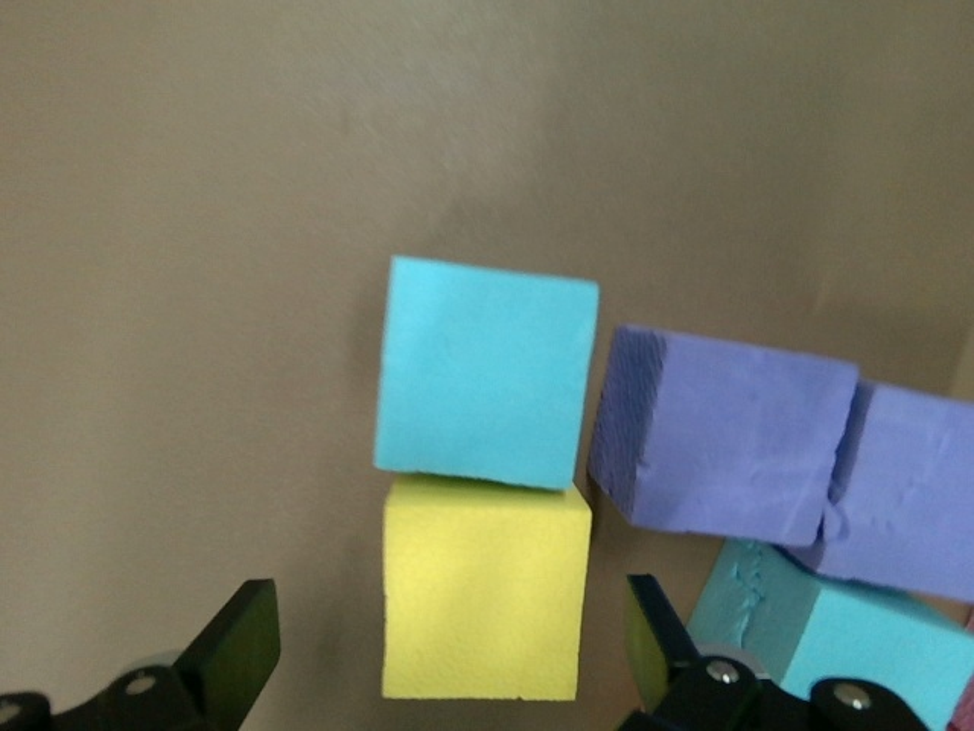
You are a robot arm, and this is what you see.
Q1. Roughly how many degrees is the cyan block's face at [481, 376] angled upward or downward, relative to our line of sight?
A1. 9° downward.

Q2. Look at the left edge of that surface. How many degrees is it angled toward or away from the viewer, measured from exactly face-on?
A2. 2° toward the viewer.

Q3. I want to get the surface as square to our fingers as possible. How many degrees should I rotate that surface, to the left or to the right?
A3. Turn it 2° to the left.

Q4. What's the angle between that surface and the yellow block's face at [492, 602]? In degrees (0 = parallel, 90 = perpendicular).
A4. 2°.

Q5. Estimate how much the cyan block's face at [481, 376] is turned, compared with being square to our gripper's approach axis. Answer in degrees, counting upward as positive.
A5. -1

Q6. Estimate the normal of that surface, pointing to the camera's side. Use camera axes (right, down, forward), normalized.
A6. [0.05, 0.13, -0.99]

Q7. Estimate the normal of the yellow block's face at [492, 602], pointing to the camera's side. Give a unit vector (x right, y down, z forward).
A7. [0.05, 0.09, -0.99]

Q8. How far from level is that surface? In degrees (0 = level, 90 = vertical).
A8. 2°.

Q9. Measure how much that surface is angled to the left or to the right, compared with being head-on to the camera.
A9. 4° to the right.

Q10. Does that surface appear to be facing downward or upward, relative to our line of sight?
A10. Downward.

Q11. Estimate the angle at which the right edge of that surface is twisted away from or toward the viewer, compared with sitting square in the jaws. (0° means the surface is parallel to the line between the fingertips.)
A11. 3° away from the viewer.

